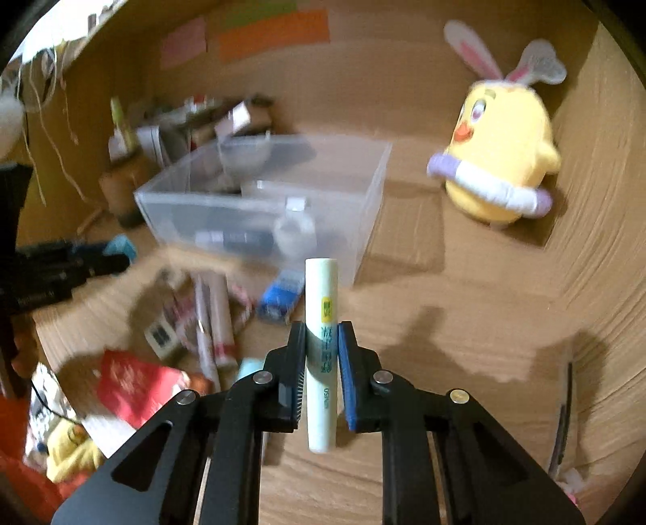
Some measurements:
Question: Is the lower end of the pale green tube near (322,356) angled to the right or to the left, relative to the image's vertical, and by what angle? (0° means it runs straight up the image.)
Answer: 0°

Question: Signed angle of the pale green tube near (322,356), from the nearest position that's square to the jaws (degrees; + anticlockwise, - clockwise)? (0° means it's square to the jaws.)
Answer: 1

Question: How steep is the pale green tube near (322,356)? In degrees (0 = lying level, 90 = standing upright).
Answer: 46°

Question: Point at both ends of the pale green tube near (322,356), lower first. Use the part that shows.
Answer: (322,452) and (321,258)

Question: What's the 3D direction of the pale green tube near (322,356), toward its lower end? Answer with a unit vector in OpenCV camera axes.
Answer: (0.01, 1.00, 0.01)

